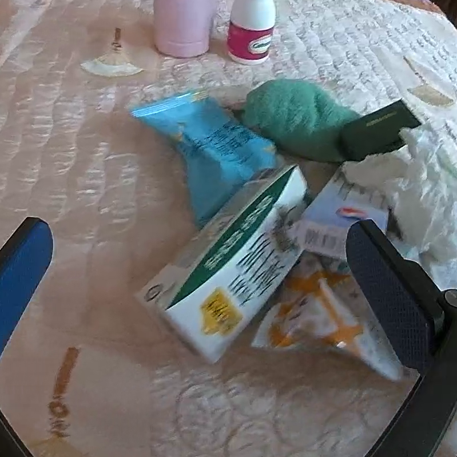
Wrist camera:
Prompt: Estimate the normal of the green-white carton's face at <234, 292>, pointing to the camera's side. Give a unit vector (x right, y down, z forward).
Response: (0.62, 0.07, -0.78)

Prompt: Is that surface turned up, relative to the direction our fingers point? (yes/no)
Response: yes

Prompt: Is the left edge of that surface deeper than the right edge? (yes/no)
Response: no

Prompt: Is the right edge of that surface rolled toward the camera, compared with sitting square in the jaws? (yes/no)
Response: no

